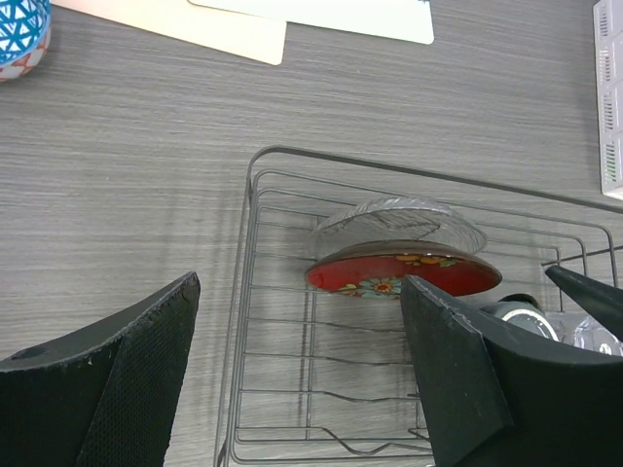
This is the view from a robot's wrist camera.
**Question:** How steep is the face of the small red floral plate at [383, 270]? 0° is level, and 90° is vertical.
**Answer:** 82°.

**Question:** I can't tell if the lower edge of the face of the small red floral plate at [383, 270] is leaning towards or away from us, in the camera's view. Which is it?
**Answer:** Away.

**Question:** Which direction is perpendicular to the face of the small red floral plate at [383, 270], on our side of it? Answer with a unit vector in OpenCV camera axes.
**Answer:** x=-0.01, y=0.93, z=-0.36

